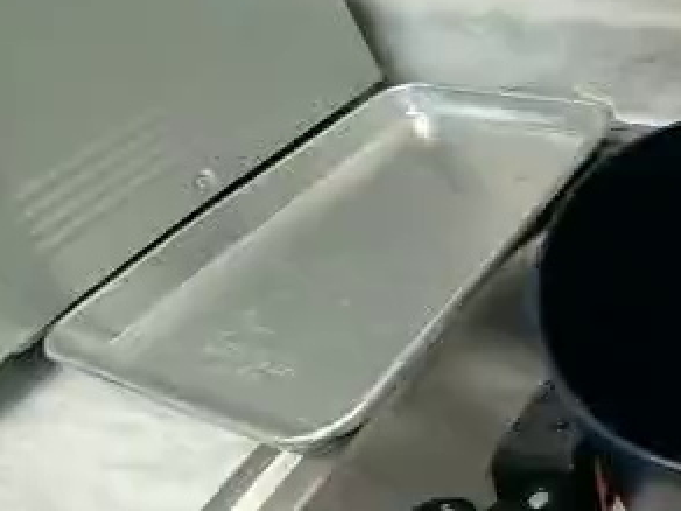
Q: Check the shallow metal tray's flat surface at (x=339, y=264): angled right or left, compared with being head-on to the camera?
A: Left.
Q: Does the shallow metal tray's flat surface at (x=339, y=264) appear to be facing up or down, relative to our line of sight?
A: Up.
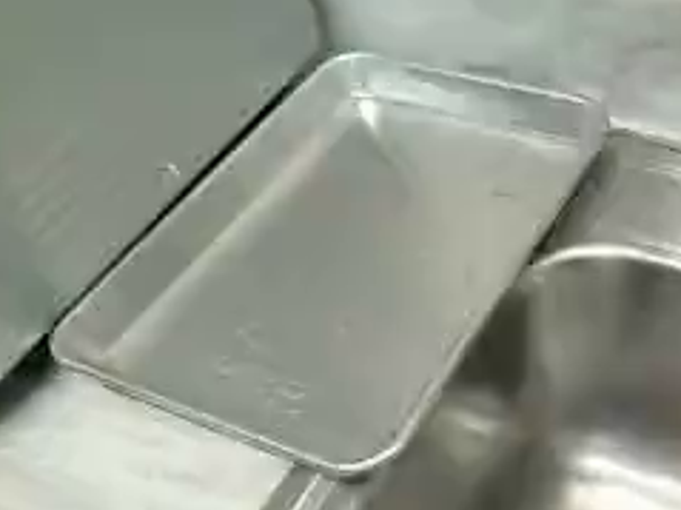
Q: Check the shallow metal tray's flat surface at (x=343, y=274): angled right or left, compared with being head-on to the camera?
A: Left.
